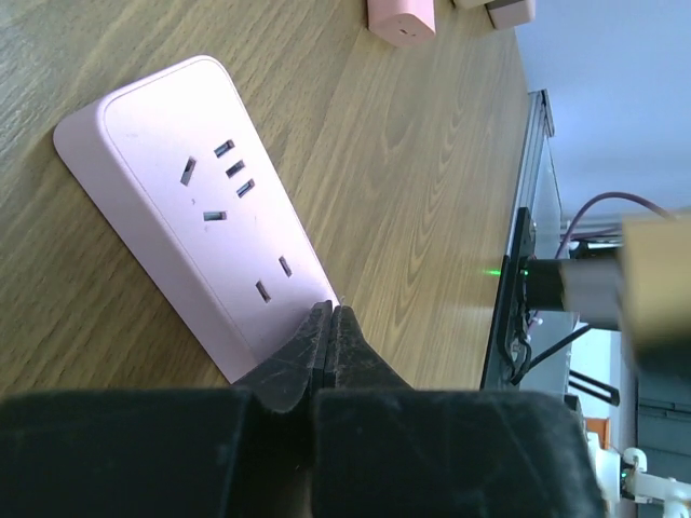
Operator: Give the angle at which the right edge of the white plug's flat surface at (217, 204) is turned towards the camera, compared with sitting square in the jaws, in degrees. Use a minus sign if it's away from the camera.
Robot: -51
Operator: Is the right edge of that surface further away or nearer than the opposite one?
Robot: further away
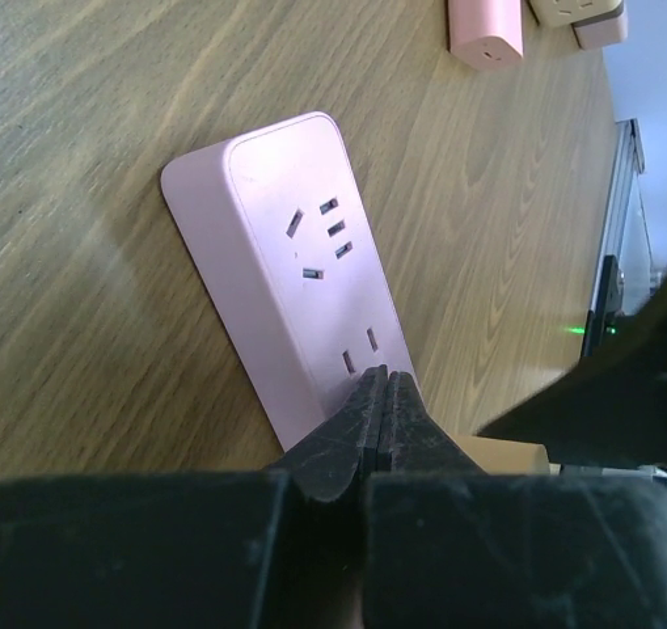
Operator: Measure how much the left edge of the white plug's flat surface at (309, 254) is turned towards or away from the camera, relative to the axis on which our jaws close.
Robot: towards the camera by 58 degrees
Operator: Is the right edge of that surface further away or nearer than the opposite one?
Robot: further away
